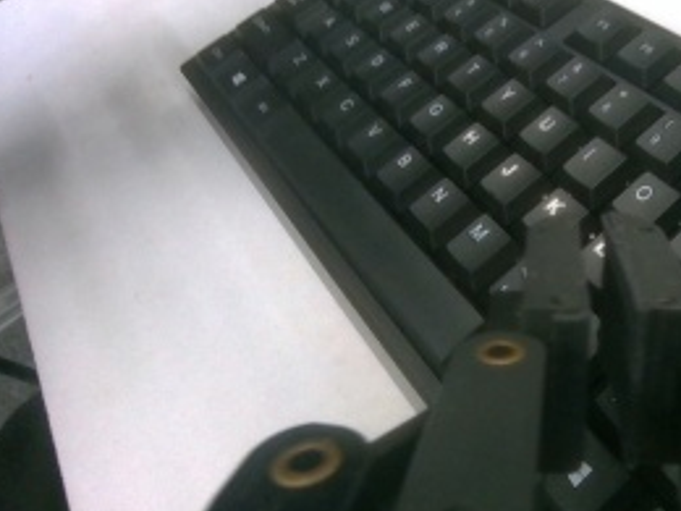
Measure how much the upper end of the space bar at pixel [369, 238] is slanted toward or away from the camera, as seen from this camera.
Away by 45°
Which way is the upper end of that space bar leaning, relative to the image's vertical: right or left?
Left
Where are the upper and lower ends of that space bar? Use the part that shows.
[270, 117] and [462, 350]
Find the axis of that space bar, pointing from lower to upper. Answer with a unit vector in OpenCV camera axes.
[-0.43, -0.60, 0.67]
